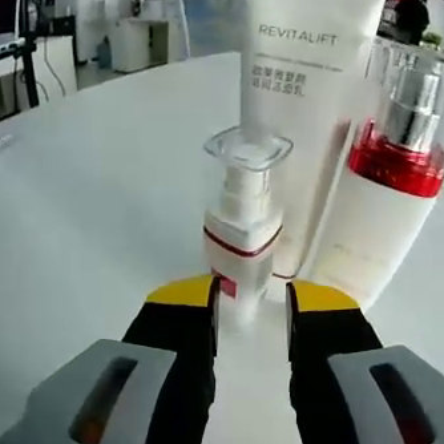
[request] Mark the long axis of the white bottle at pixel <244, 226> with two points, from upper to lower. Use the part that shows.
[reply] <248, 128> and <240, 323>
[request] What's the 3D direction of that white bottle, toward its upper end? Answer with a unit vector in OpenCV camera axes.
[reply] (0.00, -0.82, -0.57)
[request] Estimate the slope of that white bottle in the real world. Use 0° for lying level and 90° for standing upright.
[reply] 81°
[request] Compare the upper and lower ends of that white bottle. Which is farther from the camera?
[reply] the lower end
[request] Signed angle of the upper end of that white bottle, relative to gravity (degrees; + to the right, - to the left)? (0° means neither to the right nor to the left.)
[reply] -2
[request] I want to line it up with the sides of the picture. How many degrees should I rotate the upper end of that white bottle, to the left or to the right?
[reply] turn it to the left by 2°
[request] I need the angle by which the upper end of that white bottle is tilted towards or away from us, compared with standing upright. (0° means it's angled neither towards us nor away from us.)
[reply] away from us by 9°
